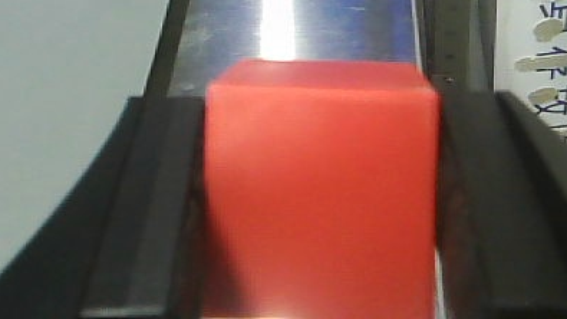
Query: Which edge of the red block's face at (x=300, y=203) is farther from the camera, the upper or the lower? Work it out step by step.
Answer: Normal (right, down, forward): (-0.01, 0.41, -0.91)
Result: The lower edge
